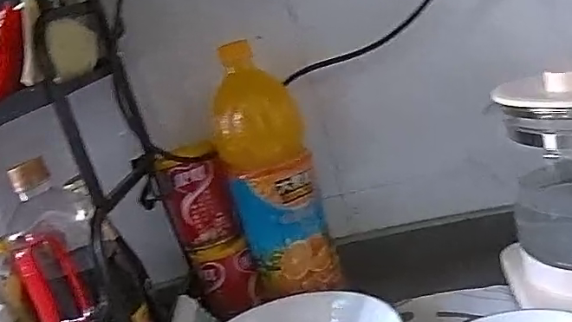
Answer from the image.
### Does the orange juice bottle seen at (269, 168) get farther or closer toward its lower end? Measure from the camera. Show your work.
Ends: lower (301, 298); upper (237, 40)
Axis, upper to lower (right, down, forward): [0.23, 0.96, 0.15]
Result: Farther

